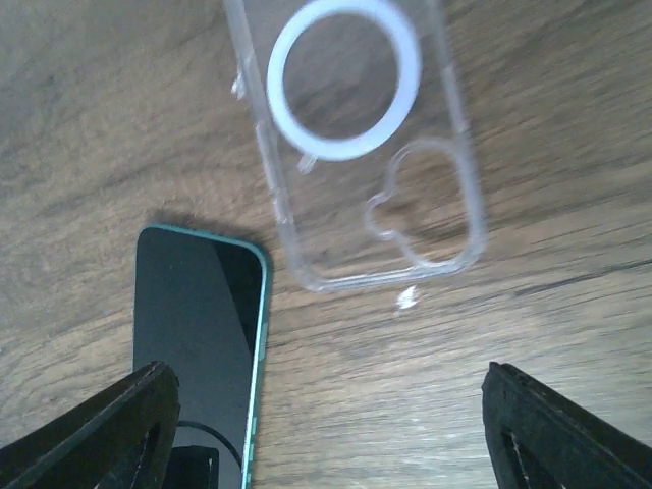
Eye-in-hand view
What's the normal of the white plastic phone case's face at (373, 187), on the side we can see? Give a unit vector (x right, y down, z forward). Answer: (-0.36, 0.17, -0.92)
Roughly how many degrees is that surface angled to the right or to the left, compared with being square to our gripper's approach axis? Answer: 21 degrees left
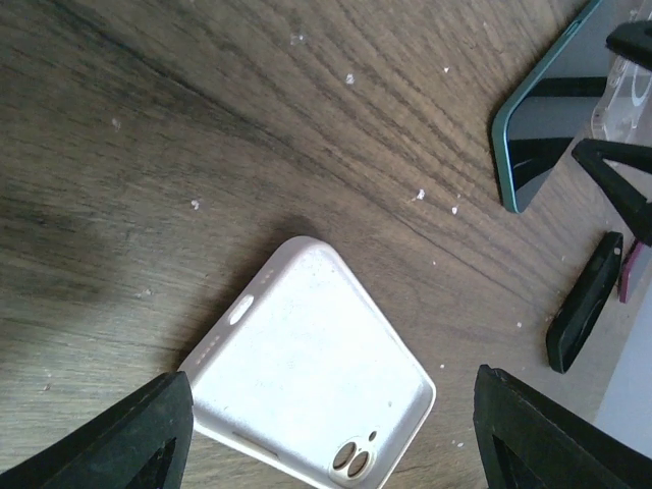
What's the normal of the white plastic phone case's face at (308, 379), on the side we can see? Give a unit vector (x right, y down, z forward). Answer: (0.63, 0.27, -0.73)
